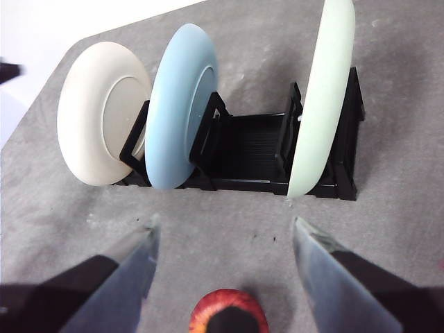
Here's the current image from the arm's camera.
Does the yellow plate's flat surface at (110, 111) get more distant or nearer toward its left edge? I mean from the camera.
nearer
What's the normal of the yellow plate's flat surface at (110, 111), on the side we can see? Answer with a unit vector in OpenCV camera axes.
x=0.94, y=0.12, z=-0.34
